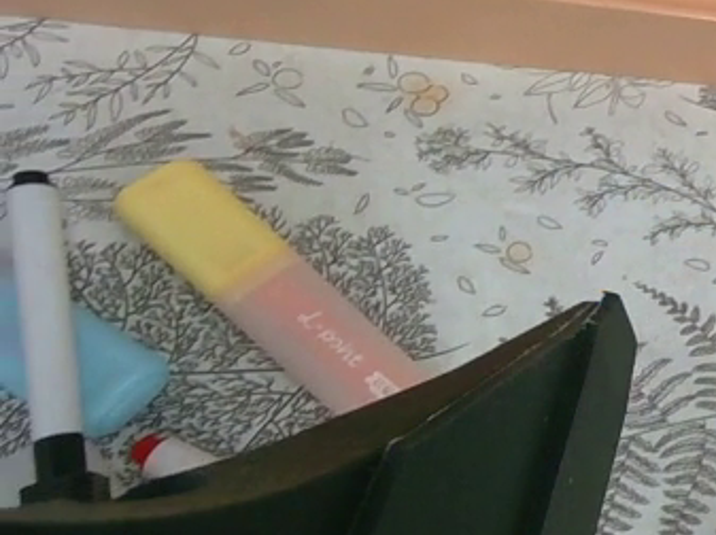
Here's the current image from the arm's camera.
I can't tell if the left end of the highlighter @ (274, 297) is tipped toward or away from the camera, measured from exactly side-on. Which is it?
away from the camera
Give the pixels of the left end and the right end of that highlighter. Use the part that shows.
(146, 174) and (388, 408)
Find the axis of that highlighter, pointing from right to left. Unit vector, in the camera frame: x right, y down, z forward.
(-0.63, -0.71, 0.32)
